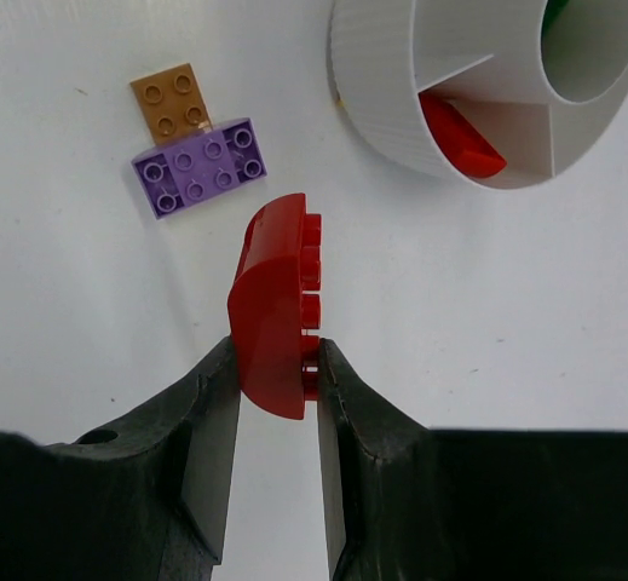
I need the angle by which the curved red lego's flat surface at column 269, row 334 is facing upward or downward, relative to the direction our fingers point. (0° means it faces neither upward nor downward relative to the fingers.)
15° up

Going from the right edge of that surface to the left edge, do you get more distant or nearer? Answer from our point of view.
more distant

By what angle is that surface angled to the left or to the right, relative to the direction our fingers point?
6° left

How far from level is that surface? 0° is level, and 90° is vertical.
31°

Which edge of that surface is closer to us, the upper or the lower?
upper

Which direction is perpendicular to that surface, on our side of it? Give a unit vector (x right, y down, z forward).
[-0.08, 0.57, -0.82]

